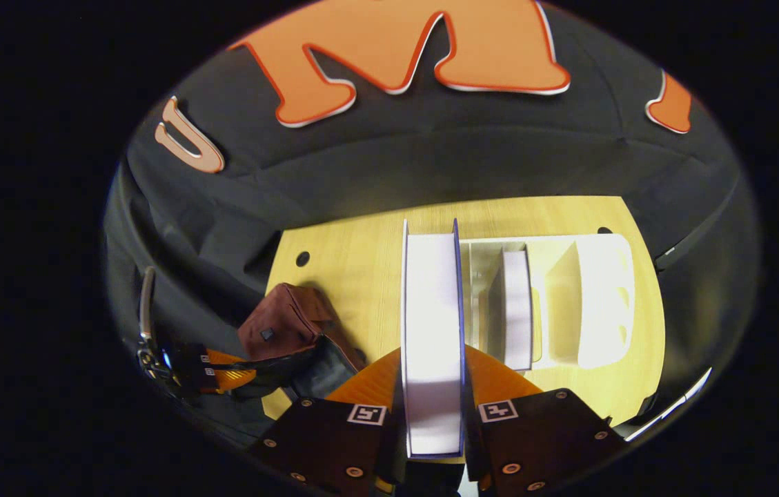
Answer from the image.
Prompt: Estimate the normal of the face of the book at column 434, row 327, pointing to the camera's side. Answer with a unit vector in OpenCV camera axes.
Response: (-0.18, -0.41, -0.89)

